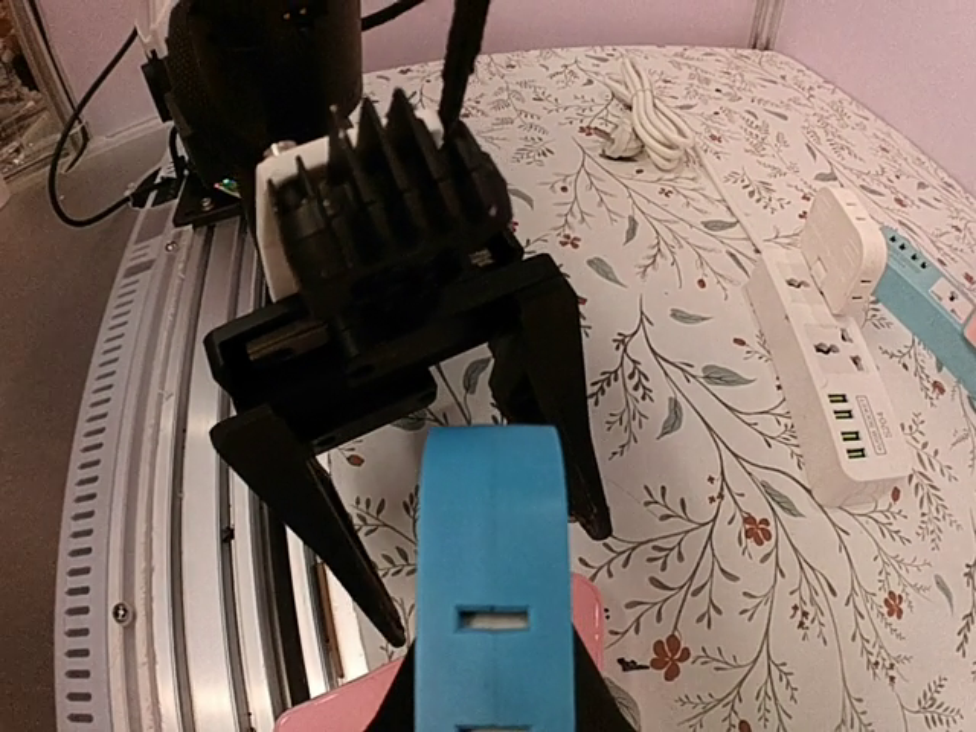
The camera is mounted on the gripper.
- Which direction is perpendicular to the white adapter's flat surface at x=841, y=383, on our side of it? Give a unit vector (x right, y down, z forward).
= (-0.04, -0.59, -0.80)
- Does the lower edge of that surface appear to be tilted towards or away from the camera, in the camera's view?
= towards
